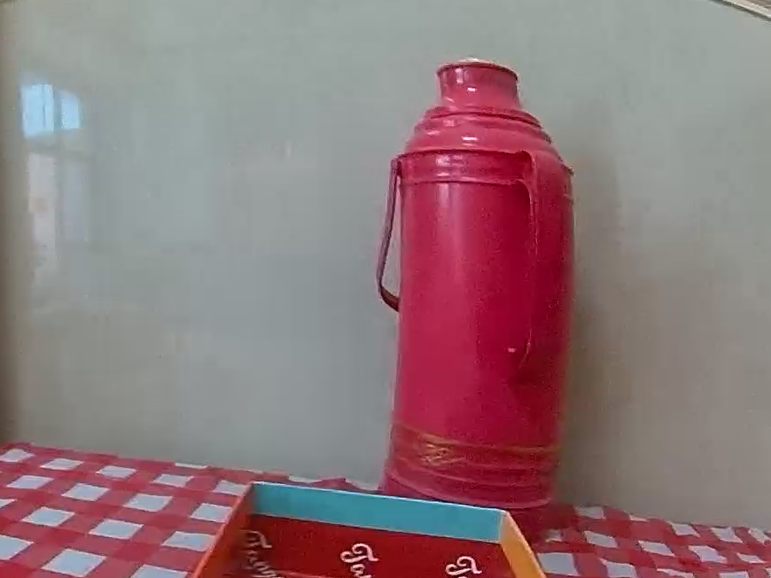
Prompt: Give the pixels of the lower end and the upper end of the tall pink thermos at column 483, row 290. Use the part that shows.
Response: column 467, row 521 and column 465, row 60

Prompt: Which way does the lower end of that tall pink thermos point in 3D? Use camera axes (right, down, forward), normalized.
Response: [-0.01, 1.00, 0.01]

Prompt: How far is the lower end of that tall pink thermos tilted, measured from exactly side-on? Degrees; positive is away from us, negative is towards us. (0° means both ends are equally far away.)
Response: 0

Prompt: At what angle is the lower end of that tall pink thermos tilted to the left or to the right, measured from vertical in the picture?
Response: 0°

